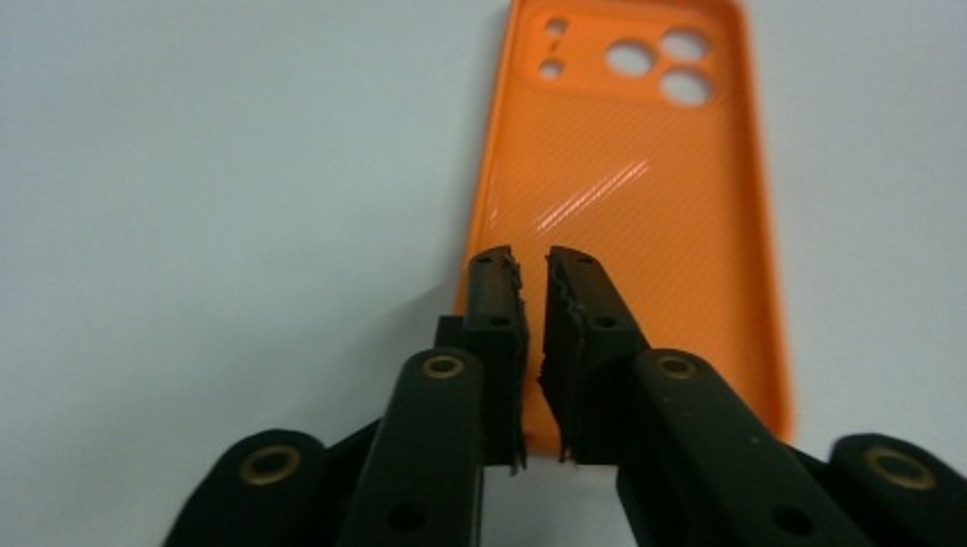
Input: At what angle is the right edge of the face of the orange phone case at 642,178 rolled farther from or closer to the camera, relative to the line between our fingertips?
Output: Farther by 3°
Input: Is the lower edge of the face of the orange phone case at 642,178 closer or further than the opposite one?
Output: Closer
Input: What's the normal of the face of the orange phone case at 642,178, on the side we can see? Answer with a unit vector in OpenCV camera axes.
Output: x=0.06, y=-0.44, z=-0.90
